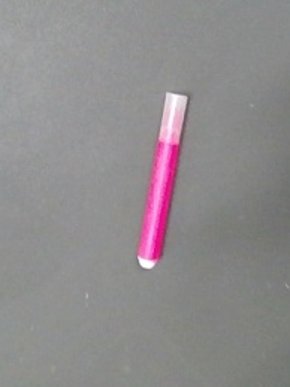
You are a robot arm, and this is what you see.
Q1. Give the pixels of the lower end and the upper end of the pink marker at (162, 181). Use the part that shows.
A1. (146, 268) and (177, 94)

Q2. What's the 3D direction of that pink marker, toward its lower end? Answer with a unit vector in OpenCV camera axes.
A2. [-0.17, 0.97, 0.19]

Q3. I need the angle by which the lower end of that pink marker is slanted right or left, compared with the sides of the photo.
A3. 10 degrees left.

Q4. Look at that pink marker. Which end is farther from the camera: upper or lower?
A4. The lower end.

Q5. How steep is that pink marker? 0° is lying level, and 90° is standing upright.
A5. 1 degree.

